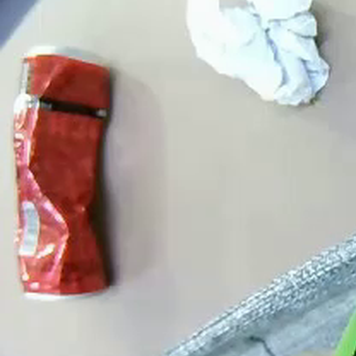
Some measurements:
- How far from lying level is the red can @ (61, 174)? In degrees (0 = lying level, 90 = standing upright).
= 0 degrees
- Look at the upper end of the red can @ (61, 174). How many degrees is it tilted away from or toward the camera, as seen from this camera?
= Away by 4 degrees
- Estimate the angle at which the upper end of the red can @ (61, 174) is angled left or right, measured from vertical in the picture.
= 0 degrees
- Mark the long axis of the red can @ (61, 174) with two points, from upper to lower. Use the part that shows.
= (66, 52) and (67, 296)
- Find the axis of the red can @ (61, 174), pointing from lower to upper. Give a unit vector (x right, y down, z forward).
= [-0.01, -1.00, 0.06]
